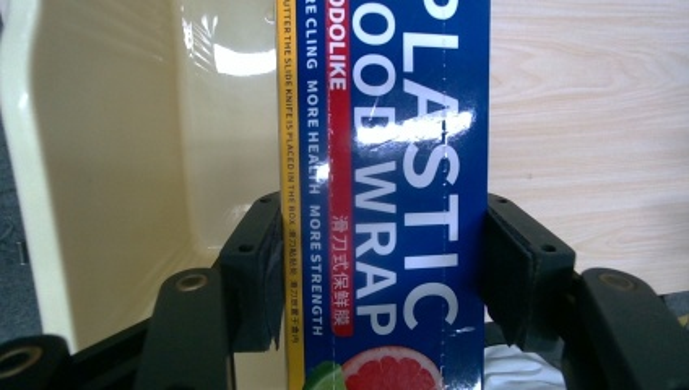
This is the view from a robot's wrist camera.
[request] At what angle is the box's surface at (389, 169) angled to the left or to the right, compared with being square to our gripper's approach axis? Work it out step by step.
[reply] Normal (right, down, forward): (0.08, 0.08, -0.99)
Fingers: (0.00, -0.32, 0.95)
Result: 5° right
